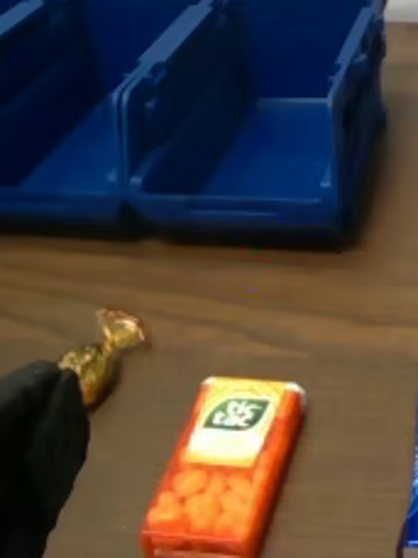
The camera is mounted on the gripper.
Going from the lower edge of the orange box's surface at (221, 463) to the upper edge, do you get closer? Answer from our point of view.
No
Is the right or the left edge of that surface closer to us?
The right edge
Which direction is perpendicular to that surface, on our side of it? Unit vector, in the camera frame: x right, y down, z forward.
(-0.19, -0.75, -0.64)
